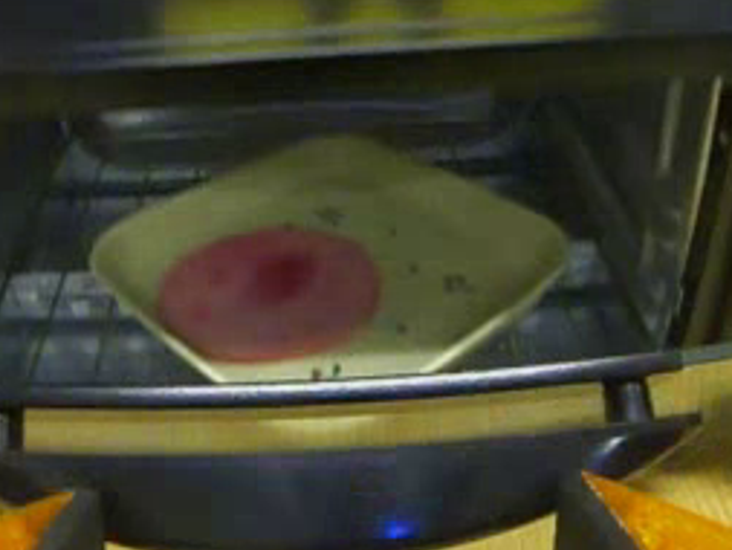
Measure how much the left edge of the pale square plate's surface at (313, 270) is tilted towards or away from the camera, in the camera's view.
Away by 5°.
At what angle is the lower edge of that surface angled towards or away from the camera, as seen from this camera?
Towards by 43°.
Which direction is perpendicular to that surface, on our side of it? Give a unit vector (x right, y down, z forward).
[-0.03, -0.68, -0.74]
